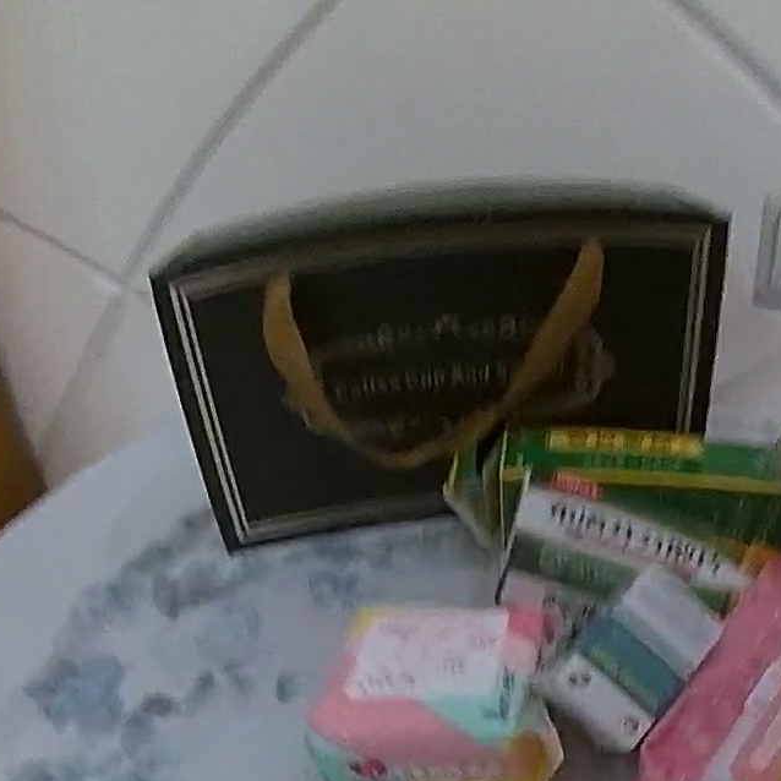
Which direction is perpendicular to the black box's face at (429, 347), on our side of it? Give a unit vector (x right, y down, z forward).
(0.00, 0.35, -0.94)
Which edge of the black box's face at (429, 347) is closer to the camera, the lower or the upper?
Upper
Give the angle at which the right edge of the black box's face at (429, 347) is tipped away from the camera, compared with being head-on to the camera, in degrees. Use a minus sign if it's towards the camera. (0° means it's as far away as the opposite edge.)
2
